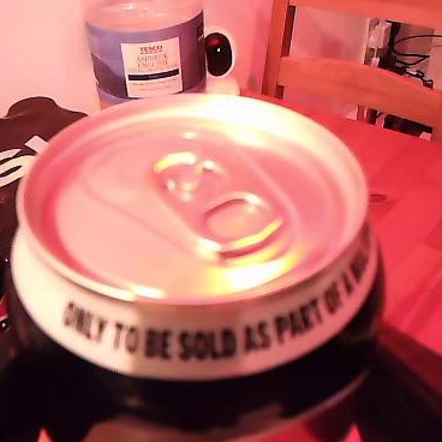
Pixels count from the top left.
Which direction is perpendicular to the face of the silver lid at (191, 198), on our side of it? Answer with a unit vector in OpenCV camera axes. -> x=0.01, y=-0.72, z=-0.69
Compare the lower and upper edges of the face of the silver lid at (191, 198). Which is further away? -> The upper edge
